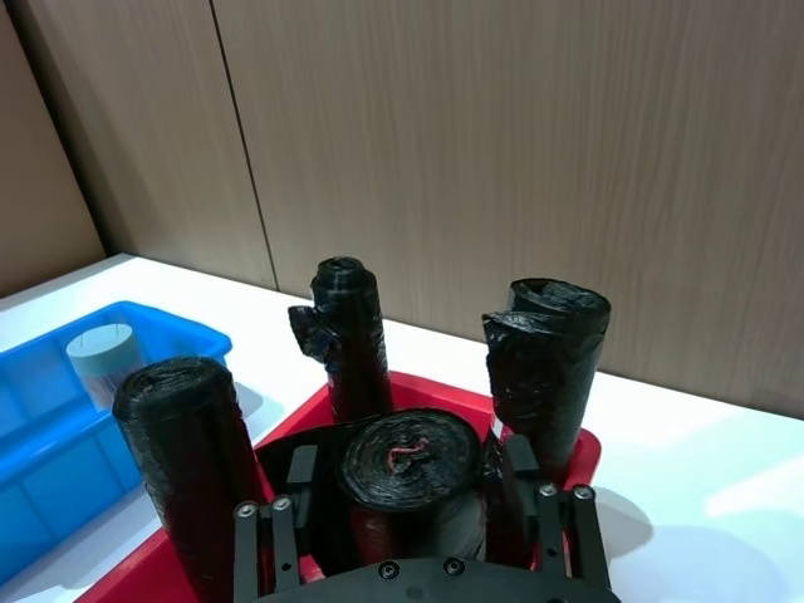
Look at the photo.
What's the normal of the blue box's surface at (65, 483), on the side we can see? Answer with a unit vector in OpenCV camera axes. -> (0.84, 0.23, -0.50)
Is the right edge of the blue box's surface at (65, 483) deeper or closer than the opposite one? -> Deeper.
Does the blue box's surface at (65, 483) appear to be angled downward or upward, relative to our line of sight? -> Downward.
